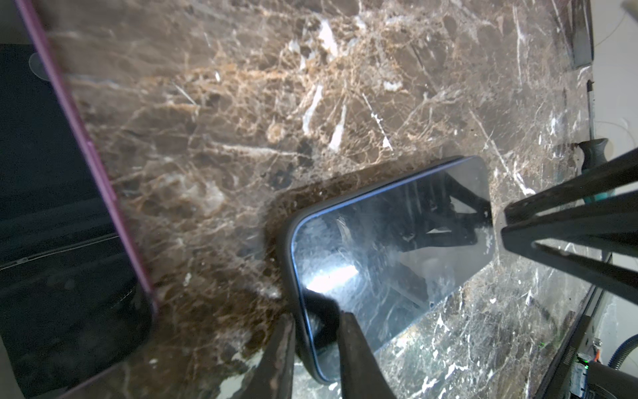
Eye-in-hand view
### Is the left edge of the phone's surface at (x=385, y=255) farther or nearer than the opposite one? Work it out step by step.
Normal (right, down, forward): [0.47, 0.01, -0.88]
Result: nearer

